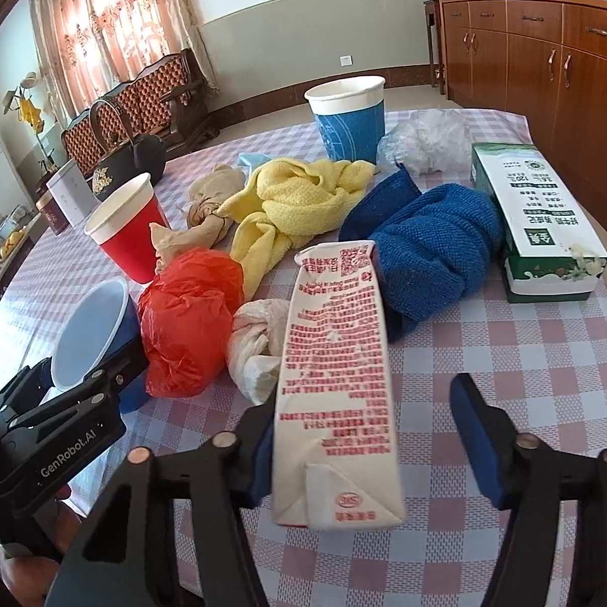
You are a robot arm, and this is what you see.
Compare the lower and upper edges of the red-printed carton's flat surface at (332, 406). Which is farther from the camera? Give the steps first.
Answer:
Normal (right, down, forward): x=-0.26, y=-0.62, z=-0.74
Result: The upper edge
